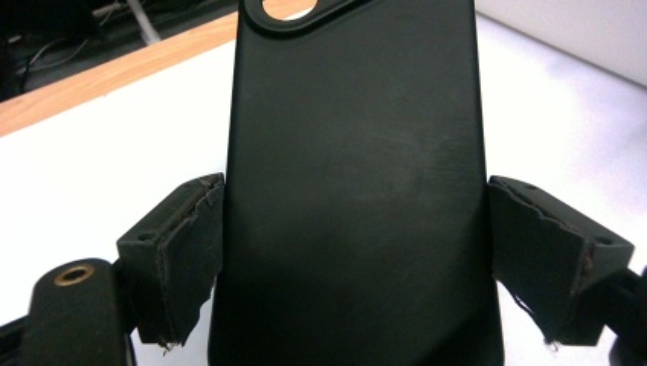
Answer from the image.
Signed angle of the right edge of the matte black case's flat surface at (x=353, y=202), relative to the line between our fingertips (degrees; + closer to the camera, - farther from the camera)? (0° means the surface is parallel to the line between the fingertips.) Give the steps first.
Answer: Normal (right, down, forward): [-0.01, -0.12, -0.99]
Line between the fingertips: [1.00, 0.01, 0.00]
Result: 0
